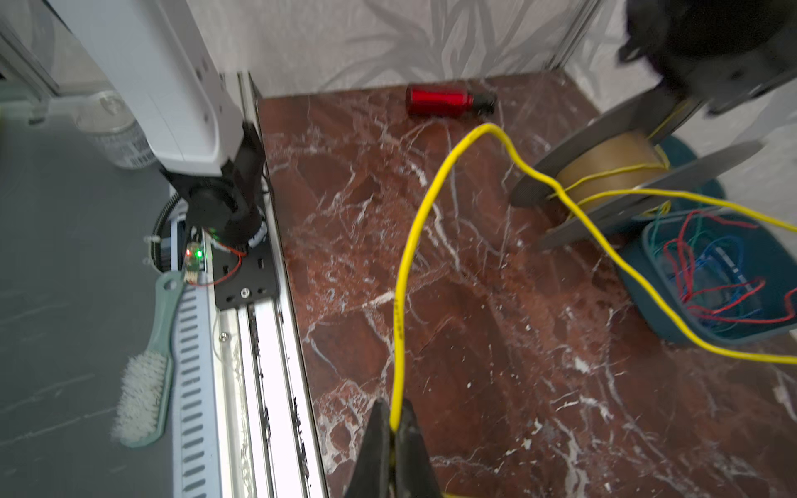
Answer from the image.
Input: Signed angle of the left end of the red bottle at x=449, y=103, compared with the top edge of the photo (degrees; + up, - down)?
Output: 0
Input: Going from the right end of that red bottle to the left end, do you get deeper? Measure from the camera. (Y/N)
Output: N
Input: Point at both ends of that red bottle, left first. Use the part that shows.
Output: x=405, y=103 and x=495, y=103
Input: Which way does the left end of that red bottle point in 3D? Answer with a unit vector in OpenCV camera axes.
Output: (-0.96, 0.11, -0.25)
